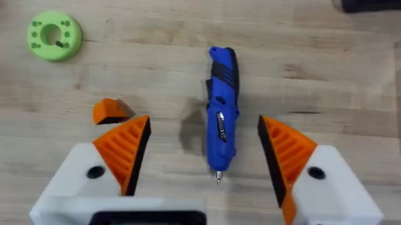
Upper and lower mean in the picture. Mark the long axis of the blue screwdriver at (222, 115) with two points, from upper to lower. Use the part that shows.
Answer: (226, 46) and (217, 184)
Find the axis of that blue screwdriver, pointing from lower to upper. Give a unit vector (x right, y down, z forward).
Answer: (0.07, -1.00, 0.05)
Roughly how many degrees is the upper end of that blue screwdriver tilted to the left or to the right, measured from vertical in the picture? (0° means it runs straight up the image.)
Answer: to the right by 4 degrees
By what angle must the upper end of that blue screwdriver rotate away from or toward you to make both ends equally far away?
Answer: turn it toward me by 3 degrees
